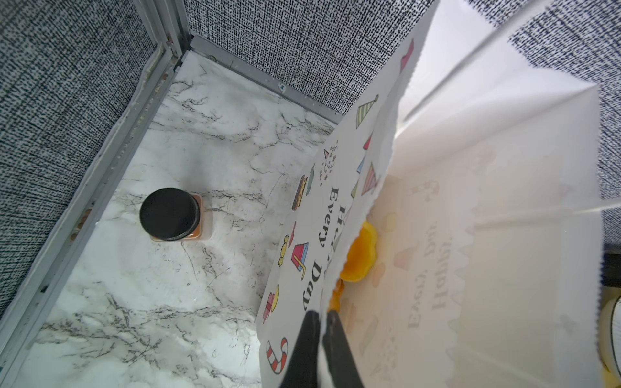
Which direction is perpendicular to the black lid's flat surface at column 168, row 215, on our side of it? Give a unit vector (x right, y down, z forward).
(0.30, -0.13, -0.94)
